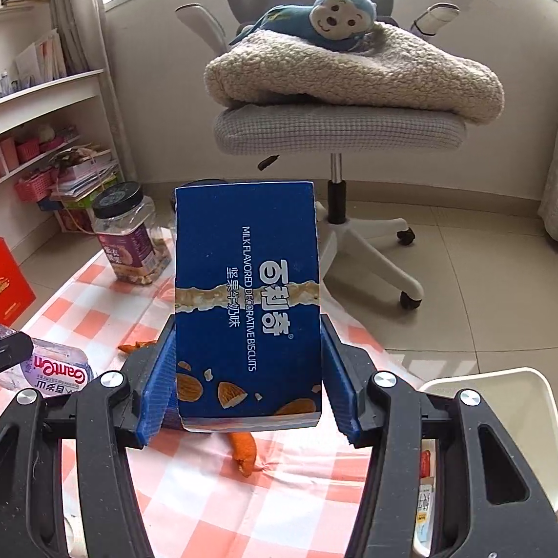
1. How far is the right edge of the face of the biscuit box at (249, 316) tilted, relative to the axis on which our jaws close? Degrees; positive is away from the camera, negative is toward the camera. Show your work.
Normal (right, down, forward): (0.07, -0.05, -1.00)
Line between the fingertips: (1.00, 0.00, 0.10)
Result: -2
